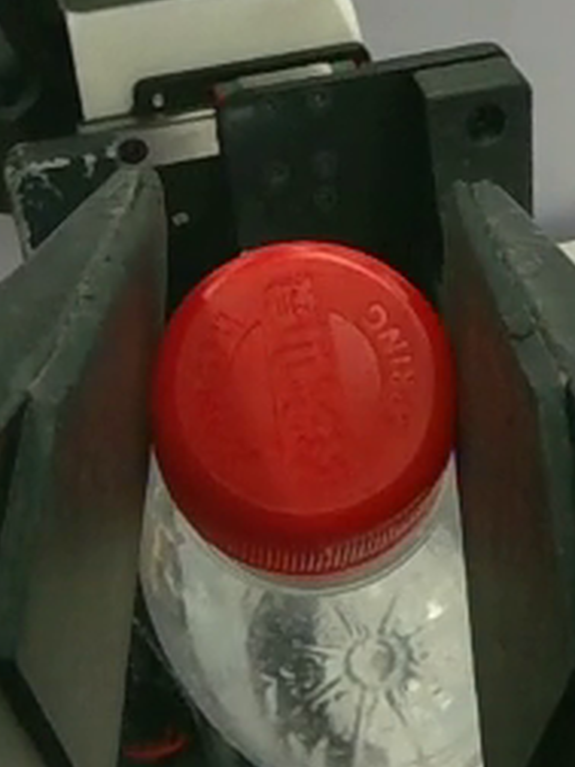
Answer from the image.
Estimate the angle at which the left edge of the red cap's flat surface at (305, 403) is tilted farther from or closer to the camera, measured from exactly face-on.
0 degrees.
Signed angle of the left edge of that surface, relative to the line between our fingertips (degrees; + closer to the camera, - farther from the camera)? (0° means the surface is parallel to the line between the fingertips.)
1
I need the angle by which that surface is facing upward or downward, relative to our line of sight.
Up by 7 degrees.
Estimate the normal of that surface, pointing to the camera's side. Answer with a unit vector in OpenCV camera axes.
(-0.01, -0.13, -0.99)
